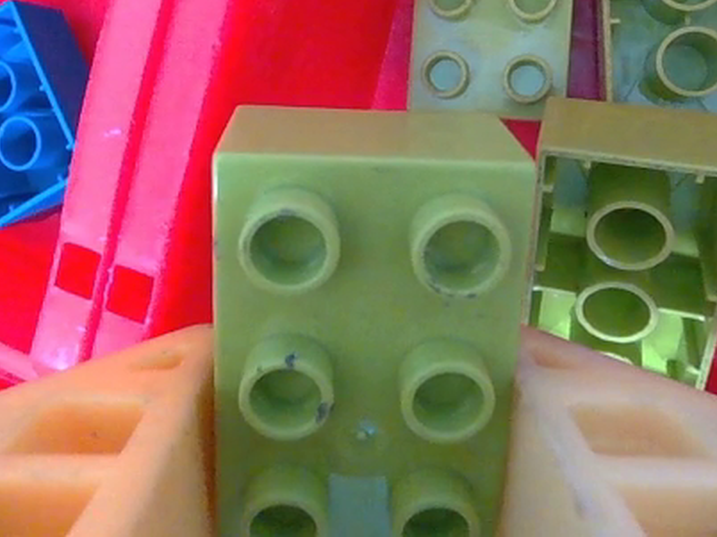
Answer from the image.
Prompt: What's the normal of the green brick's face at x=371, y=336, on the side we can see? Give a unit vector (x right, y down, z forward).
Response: x=0.03, y=0.42, z=-0.91

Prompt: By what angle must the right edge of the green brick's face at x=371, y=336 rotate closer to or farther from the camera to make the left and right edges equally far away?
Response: turn it 3 degrees closer to the camera

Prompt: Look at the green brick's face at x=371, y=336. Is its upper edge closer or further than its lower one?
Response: closer

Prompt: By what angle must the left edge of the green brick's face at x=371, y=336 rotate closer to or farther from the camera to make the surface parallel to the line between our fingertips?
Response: turn it 1 degree farther from the camera

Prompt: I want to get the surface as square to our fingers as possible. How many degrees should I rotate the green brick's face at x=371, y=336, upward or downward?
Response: turn it 15 degrees downward

